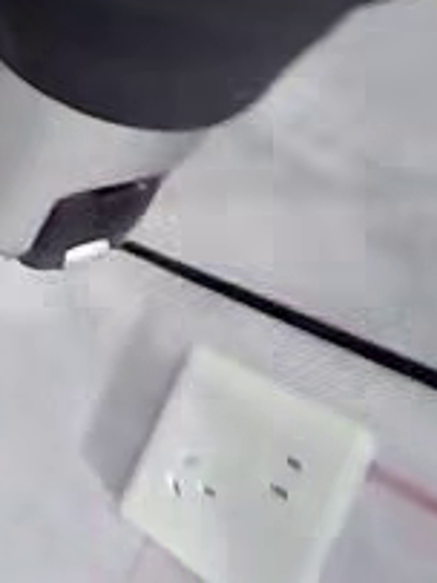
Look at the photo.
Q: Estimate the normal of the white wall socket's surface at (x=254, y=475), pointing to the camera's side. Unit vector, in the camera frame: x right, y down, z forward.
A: [-0.48, -0.37, -0.79]
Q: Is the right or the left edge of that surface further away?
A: the left edge
